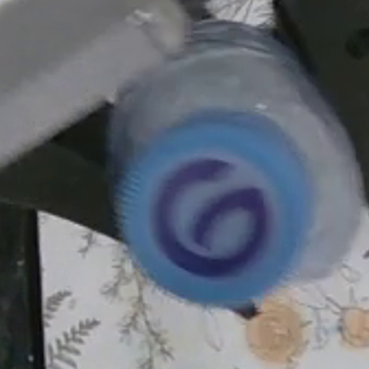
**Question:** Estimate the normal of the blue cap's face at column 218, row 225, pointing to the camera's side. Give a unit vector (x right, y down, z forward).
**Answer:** x=-0.14, y=0.19, z=-0.97

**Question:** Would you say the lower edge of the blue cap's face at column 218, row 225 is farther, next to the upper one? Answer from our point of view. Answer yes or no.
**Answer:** yes

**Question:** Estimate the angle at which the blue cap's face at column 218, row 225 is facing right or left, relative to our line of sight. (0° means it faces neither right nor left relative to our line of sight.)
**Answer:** left by 6 degrees

